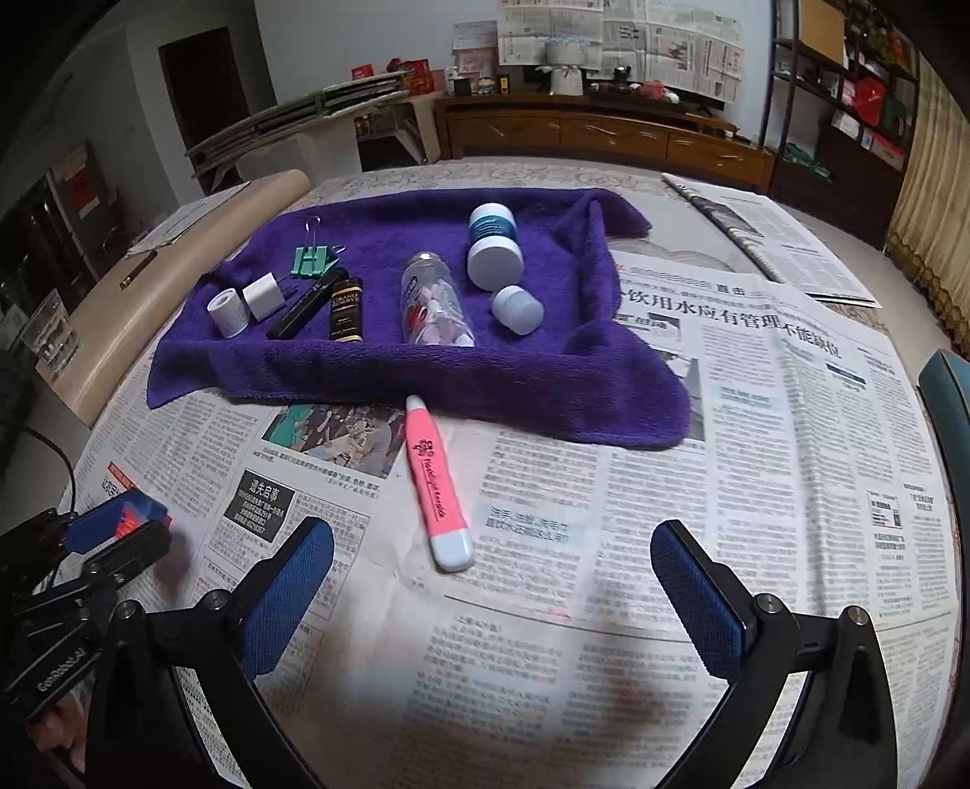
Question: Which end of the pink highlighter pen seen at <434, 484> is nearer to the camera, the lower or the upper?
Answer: lower

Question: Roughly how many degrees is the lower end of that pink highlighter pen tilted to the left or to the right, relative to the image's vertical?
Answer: 14° right

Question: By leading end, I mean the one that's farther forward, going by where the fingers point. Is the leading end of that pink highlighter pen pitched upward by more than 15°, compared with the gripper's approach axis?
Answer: yes

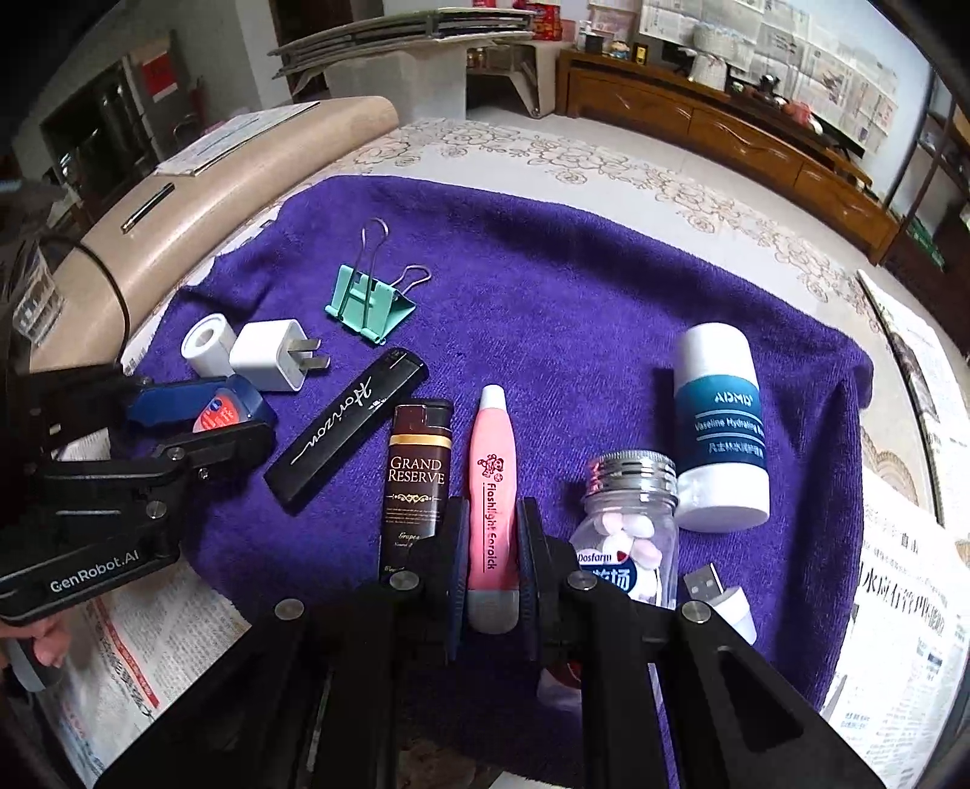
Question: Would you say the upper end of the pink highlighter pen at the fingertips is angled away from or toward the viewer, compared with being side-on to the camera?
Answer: away

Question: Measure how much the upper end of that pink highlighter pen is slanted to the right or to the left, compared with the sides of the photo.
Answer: 0°

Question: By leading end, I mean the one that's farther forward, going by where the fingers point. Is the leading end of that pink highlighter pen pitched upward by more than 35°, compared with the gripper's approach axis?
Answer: yes

